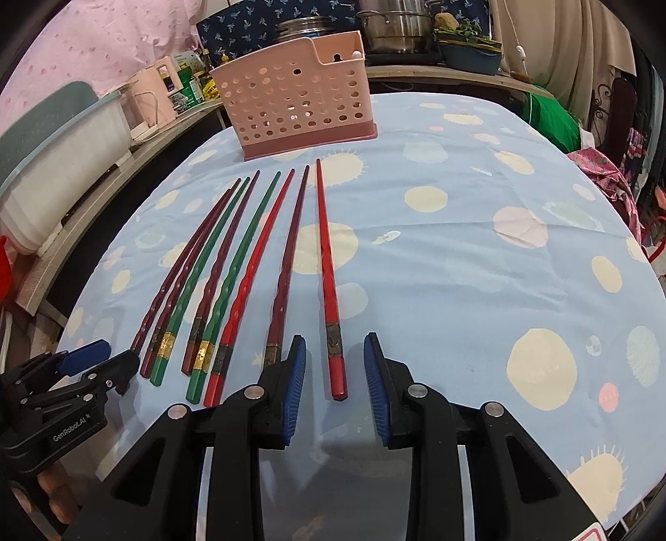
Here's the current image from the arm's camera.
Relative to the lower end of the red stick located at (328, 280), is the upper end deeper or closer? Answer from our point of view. deeper
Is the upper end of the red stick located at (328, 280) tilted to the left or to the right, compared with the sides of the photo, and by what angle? left by 5 deg
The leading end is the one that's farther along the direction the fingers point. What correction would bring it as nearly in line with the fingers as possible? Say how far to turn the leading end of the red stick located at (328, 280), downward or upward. turn it down by 36 deg
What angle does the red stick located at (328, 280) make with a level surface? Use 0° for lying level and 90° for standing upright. 0 deg
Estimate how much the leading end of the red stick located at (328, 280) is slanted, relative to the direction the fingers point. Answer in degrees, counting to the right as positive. -6
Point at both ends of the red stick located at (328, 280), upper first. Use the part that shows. (317, 159) and (339, 400)
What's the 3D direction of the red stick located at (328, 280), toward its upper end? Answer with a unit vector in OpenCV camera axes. x=-0.08, y=-0.75, z=0.65
